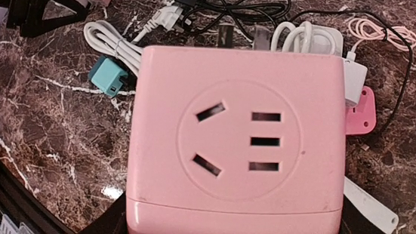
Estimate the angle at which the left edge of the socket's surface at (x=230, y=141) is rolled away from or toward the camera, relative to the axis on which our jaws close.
0°.
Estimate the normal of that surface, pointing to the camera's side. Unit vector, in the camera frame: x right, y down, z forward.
x=-0.10, y=-0.11, z=-0.99
